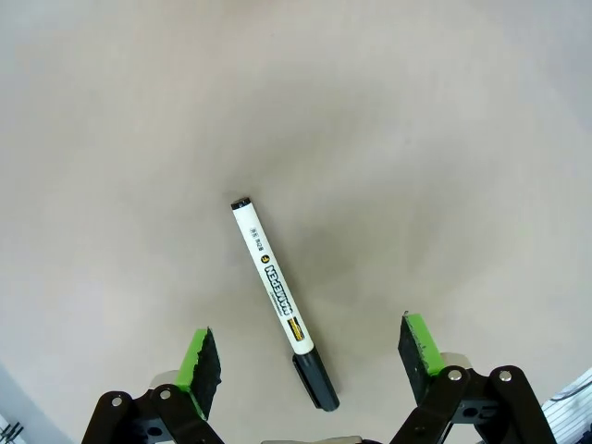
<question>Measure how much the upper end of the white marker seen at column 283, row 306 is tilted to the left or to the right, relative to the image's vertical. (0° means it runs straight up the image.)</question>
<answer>to the left by 23°</answer>
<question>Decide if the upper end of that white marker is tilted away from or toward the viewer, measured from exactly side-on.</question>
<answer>toward the viewer</answer>
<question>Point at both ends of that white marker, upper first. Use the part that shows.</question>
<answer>column 240, row 199 and column 330, row 411</answer>
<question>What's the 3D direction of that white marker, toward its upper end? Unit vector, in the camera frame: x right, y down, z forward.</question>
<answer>x=-0.34, y=-0.92, z=-0.19</answer>
